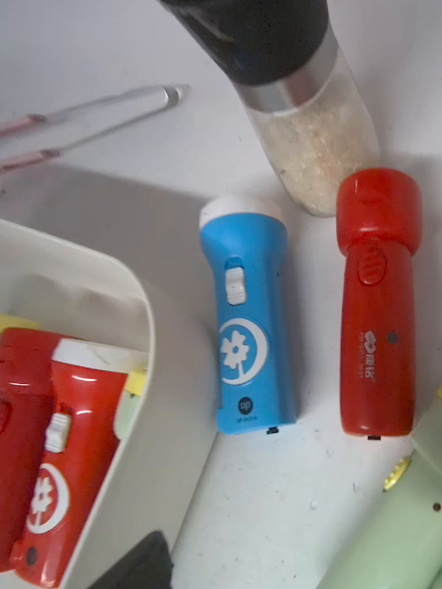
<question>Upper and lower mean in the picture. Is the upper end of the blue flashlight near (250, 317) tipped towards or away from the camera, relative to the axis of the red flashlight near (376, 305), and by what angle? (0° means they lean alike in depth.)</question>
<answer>towards the camera by 1 degree</answer>
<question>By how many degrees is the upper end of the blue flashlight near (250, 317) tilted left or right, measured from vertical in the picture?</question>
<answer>left by 5 degrees</answer>
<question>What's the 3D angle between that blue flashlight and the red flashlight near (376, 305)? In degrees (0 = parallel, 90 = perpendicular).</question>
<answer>9 degrees</answer>
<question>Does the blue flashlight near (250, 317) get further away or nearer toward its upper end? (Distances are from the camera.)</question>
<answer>further away</answer>
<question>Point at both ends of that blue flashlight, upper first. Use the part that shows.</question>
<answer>(239, 196) and (261, 435)</answer>
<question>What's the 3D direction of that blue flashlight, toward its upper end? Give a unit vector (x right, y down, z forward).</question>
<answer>x=-0.07, y=-0.96, z=0.28</answer>
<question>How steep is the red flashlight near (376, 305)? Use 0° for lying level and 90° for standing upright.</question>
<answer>3 degrees</answer>
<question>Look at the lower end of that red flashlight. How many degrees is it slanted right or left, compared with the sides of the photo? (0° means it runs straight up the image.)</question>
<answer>0 degrees</answer>
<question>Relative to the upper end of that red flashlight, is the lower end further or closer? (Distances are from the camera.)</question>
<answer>closer</answer>
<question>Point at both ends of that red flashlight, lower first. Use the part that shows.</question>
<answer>(376, 438) and (377, 168)</answer>
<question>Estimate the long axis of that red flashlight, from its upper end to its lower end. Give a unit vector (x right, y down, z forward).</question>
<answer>x=-0.10, y=0.95, z=-0.28</answer>
